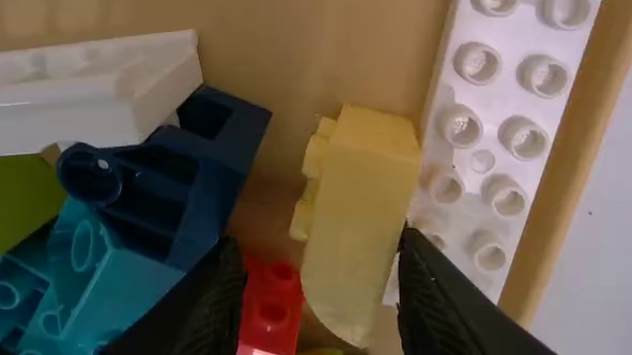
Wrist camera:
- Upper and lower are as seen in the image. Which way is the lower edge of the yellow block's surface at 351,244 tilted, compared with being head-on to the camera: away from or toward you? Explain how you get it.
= Normal (right, down, forward): x=-0.09, y=0.39, z=-0.92
Result: away
